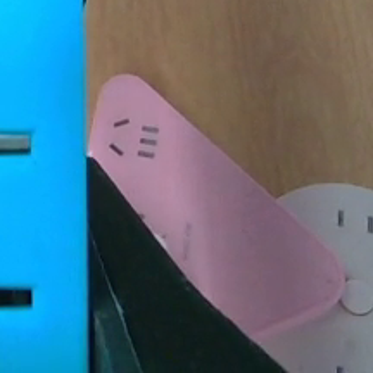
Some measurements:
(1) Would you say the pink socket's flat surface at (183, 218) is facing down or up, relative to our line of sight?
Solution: Up.
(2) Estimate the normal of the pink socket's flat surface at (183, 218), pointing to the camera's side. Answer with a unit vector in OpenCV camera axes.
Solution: (0.10, -0.39, -0.92)
